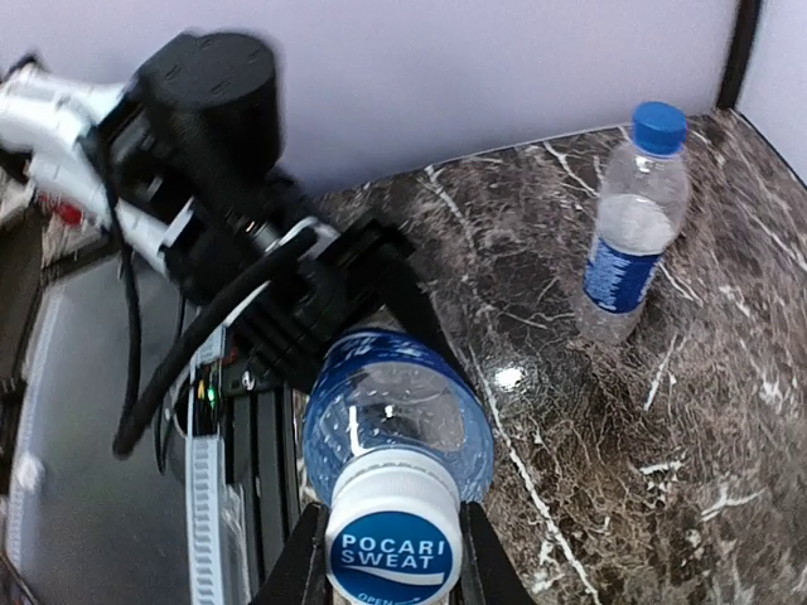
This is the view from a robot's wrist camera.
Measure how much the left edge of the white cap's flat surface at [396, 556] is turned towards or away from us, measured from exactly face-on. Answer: Away by 1°.
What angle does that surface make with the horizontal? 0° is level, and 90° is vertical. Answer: 32°.
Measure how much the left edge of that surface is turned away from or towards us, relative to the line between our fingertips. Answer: Away by 1°.
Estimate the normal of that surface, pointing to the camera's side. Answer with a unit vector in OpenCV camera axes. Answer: (0.01, -0.02, -1.00)
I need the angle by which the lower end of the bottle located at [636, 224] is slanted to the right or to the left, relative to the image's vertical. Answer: Left by 16°.
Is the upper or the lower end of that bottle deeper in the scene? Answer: Lower.
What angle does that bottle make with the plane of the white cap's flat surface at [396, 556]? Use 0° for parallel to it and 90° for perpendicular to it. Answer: 53°.
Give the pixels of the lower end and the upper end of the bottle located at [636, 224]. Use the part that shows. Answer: [596, 340] and [665, 104]
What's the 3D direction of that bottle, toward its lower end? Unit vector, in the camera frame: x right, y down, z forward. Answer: (0.16, 0.59, 0.79)
